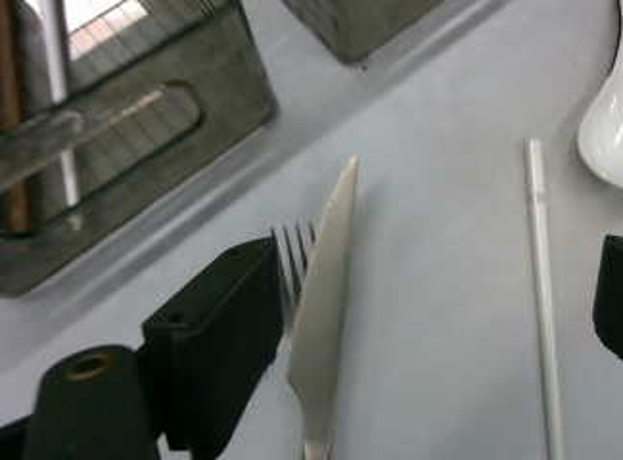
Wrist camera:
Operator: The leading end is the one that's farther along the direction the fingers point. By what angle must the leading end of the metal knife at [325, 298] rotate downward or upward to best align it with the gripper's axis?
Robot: turn it downward by 64°
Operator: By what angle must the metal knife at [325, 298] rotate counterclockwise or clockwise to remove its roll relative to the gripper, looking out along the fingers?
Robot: turn it counterclockwise by 8°
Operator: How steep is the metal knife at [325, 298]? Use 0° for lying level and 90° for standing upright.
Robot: 6°
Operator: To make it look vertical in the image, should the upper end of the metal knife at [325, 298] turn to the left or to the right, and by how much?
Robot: turn it to the left by 9°
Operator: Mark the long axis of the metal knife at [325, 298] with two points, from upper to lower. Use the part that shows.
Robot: [346, 156] and [301, 458]
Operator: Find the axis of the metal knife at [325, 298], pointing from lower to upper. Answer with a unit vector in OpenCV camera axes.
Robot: x=0.15, y=-0.98, z=0.12
